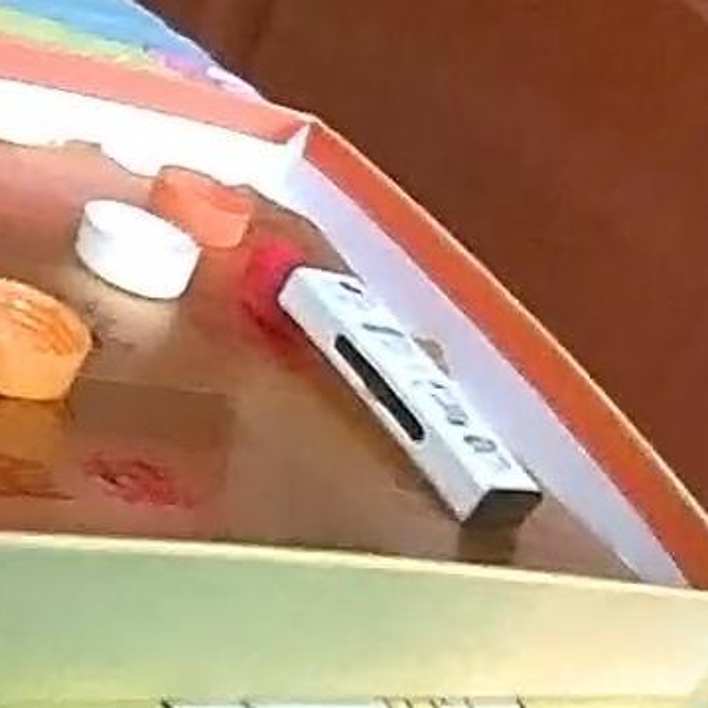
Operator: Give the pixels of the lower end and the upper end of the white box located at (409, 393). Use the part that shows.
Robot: (514, 526) and (297, 266)
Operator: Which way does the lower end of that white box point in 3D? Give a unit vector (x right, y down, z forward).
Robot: x=0.57, y=0.63, z=-0.53
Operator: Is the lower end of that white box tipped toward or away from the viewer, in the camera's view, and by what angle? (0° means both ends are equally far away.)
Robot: Toward the viewer by 29 degrees
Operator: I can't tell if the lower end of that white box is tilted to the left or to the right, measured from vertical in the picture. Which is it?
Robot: To the right
